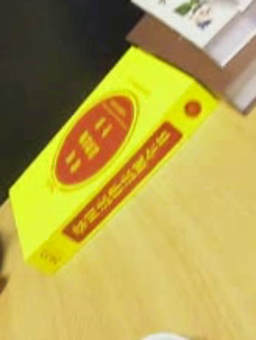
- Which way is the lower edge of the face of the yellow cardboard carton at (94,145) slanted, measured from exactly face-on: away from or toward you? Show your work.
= Normal (right, down, forward): [-0.68, -0.52, -0.51]
Result: toward
